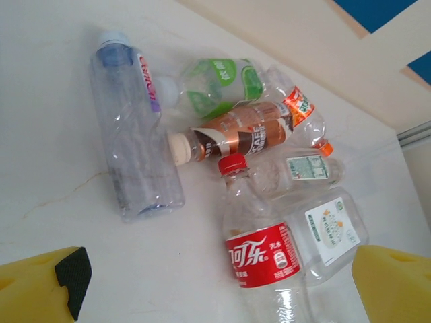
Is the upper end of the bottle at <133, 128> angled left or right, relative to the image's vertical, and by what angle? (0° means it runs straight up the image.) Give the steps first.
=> Ends: upper <111, 31>; lower <154, 216>
Result: left by 13°
